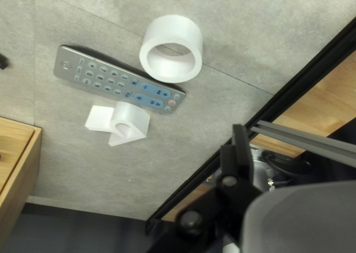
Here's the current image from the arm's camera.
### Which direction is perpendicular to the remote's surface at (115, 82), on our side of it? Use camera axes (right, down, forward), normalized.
x=-0.01, y=0.78, z=-0.63

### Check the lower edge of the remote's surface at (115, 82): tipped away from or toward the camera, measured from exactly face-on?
away

